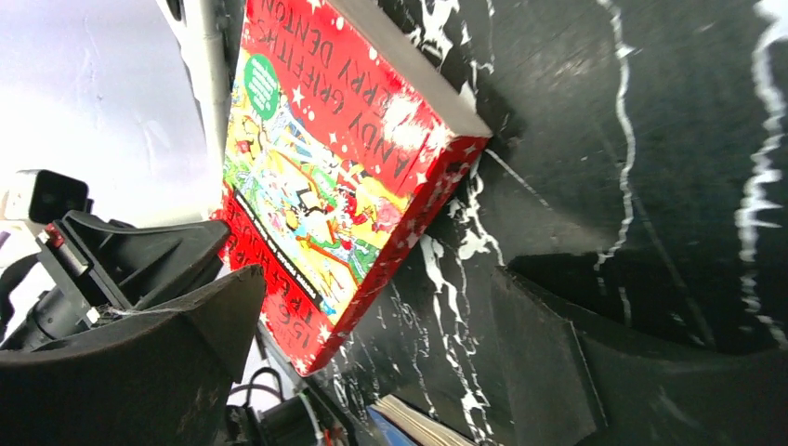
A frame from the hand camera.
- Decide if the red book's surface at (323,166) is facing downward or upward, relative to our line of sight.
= down
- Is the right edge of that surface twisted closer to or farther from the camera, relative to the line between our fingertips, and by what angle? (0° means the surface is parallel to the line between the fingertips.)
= closer by 46 deg
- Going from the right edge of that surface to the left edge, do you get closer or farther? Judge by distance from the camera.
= farther
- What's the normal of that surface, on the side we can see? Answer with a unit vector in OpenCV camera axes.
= [-0.71, 0.22, -0.67]
